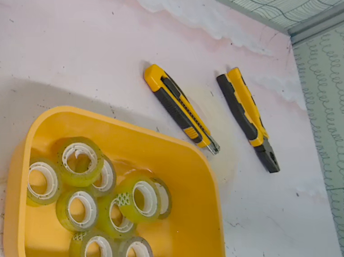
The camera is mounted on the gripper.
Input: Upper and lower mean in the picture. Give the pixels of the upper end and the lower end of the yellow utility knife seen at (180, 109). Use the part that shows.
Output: (149, 66) and (213, 155)
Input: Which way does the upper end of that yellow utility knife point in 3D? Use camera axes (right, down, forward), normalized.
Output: x=-0.54, y=-0.76, z=-0.36
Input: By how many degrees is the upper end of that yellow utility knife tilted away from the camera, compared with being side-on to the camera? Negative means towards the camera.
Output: -20
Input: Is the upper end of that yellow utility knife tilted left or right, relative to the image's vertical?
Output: left
